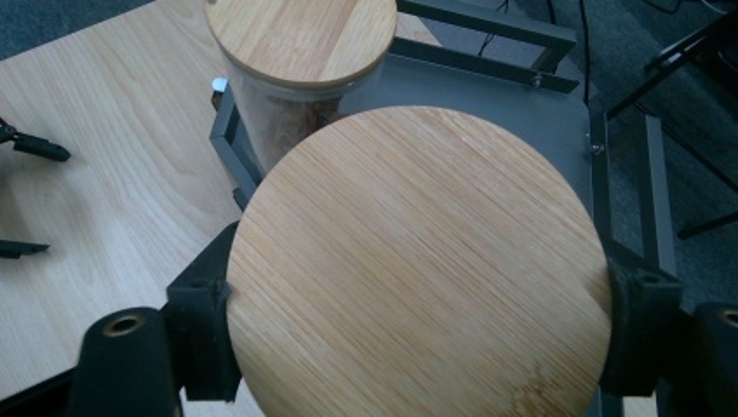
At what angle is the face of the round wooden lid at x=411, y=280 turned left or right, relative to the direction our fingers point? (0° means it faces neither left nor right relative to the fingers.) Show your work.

Normal (right, down, forward): x=0.00, y=-0.15, z=-0.99
Fingers: x=-0.01, y=-0.31, z=0.95
Result: 0°

